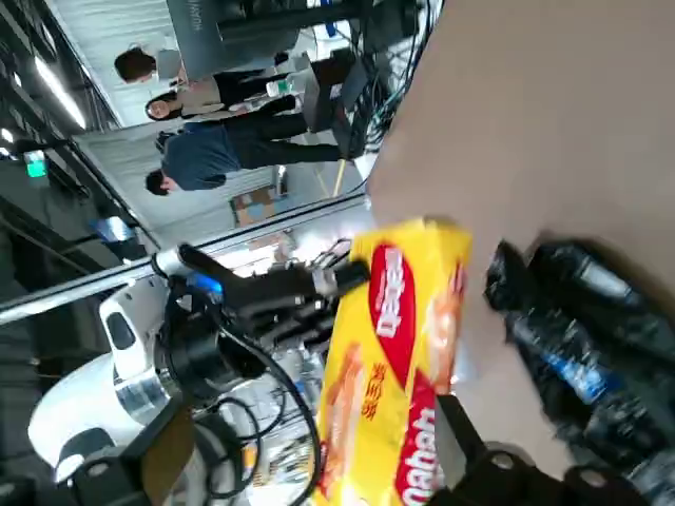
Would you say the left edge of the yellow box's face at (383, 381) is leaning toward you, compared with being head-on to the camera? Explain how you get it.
Normal (right, down, forward): x=-0.80, y=-0.25, z=-0.55
Result: no
